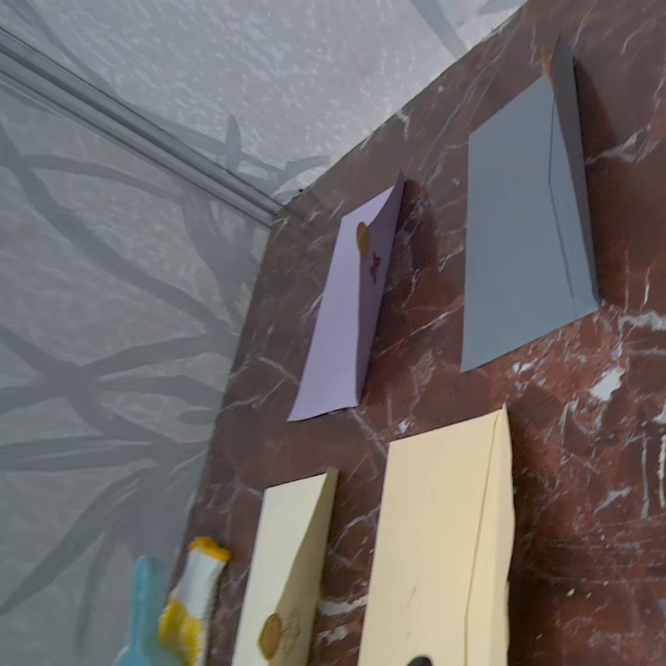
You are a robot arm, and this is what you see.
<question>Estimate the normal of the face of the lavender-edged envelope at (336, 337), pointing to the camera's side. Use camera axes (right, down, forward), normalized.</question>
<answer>x=-0.85, y=-0.38, z=-0.36</answer>
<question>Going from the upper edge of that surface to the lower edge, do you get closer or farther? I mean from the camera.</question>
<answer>closer</answer>
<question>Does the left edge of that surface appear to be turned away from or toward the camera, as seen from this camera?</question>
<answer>away from the camera</answer>
